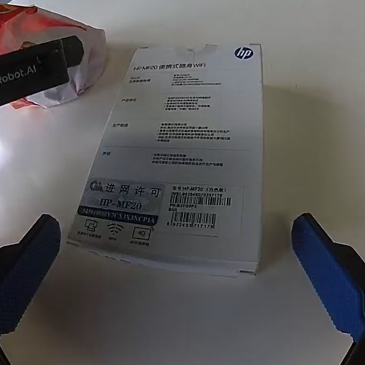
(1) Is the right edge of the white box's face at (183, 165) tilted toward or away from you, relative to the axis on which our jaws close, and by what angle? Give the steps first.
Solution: Normal (right, down, forward): (-0.21, -0.42, -0.88)
Line between the fingertips: (1.00, 0.00, 0.02)
Result: Toward by 13°.
